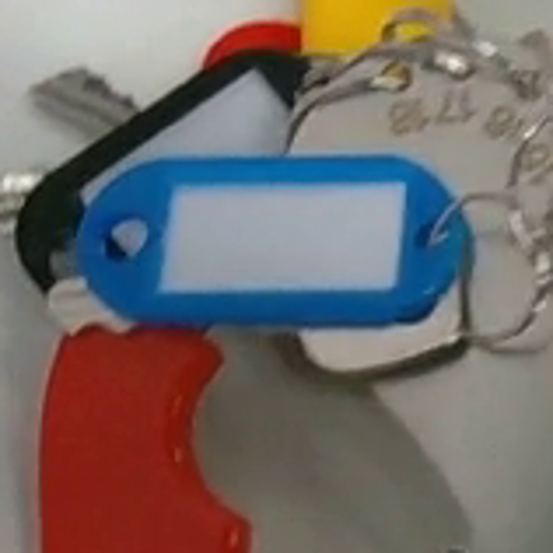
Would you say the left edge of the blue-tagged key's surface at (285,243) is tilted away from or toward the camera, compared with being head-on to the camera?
Away from the camera

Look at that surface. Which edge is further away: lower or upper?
The upper edge

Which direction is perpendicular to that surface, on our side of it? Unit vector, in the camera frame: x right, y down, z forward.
[-0.34, -0.35, -0.87]

